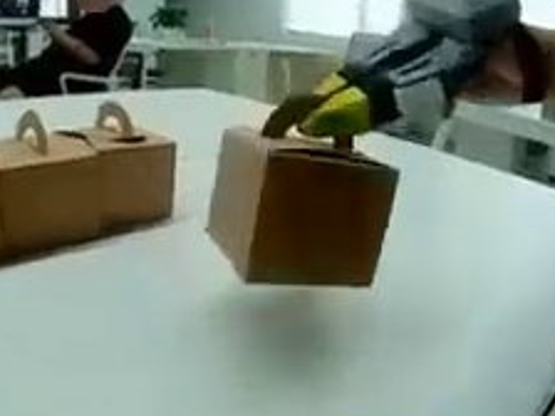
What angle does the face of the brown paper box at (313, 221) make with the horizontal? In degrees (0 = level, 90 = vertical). 83°.
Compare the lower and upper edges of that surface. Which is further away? Lower.
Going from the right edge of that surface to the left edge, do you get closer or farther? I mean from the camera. Closer.
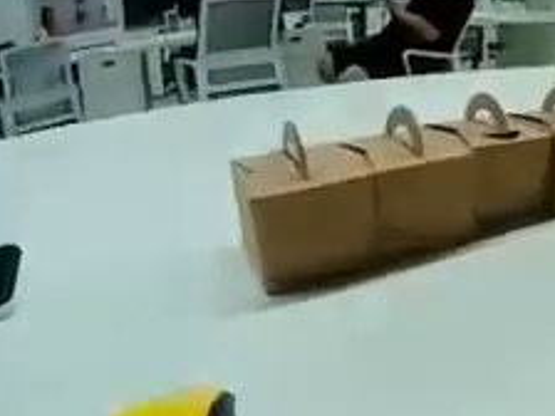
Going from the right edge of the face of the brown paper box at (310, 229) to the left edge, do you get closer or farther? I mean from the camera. Closer.
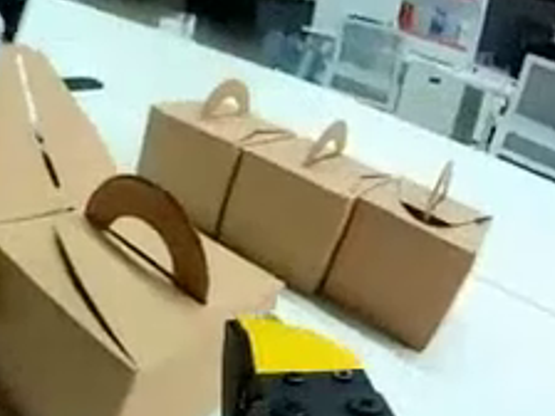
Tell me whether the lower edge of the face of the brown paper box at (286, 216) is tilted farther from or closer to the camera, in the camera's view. Farther.
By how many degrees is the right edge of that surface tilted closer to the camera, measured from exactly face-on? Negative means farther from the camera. 29
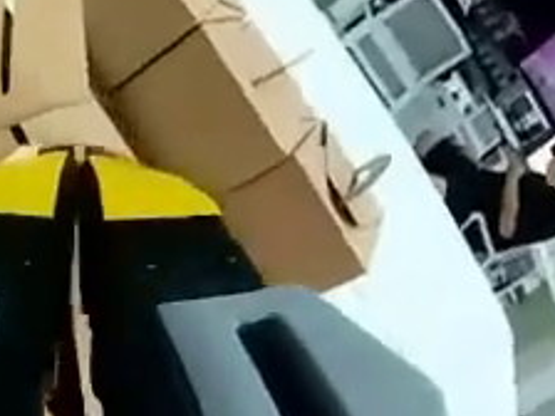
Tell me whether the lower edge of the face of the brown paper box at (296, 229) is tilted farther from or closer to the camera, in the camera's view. Farther.
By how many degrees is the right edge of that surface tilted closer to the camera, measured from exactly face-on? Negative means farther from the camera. 13
